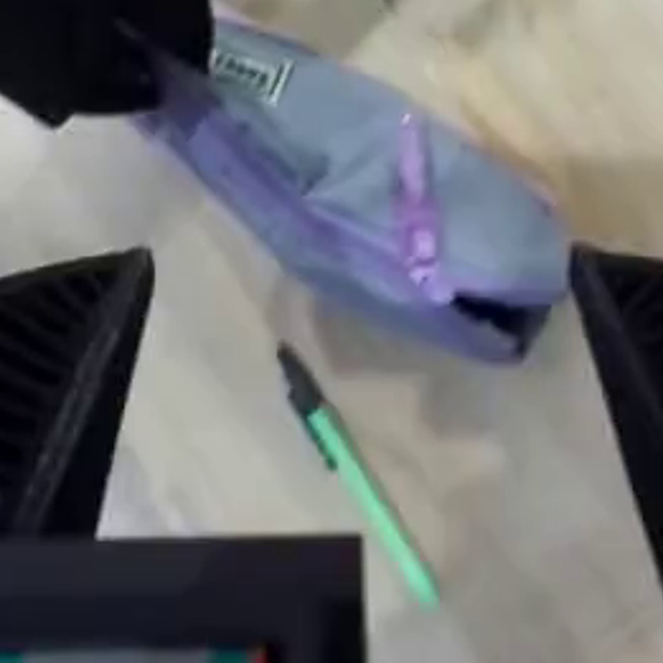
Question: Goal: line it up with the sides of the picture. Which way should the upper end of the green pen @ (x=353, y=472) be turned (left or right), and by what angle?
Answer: Turn it 32 degrees right.

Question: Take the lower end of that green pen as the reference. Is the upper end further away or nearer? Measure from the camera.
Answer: Nearer.

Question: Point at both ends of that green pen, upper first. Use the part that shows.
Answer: (x=277, y=348) and (x=435, y=606)

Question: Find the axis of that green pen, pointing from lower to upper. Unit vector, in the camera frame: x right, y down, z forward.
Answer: (-0.52, -0.84, -0.12)

